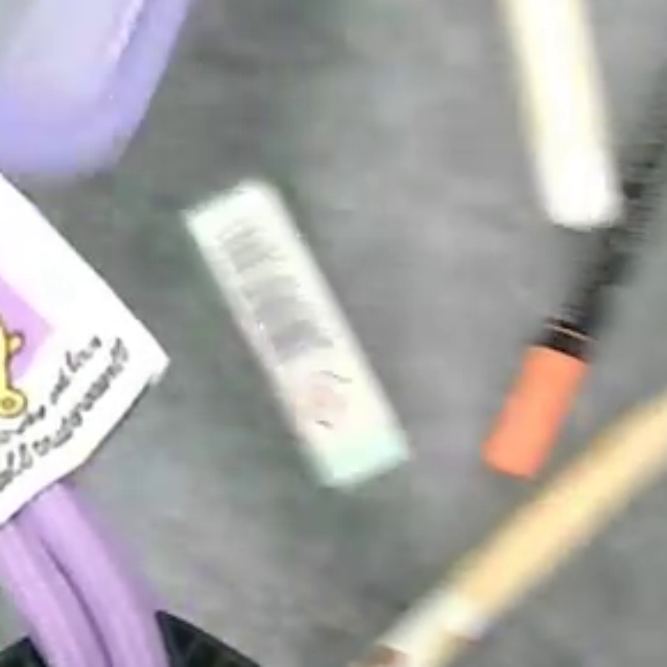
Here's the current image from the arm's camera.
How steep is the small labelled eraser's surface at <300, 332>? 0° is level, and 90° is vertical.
4°
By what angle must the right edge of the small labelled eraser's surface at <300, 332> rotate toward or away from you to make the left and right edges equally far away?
turn it toward me by 10°
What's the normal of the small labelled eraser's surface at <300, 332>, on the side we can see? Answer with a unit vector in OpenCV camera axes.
x=0.21, y=-0.05, z=-0.98
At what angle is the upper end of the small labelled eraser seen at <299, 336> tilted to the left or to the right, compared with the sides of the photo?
to the left by 29°
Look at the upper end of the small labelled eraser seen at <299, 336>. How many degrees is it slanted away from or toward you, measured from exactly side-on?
toward me by 2°
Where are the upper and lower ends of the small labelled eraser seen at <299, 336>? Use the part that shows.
<221, 191> and <376, 477>
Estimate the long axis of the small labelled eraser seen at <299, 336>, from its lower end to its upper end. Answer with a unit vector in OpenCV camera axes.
x=-0.48, y=-0.88, z=-0.05
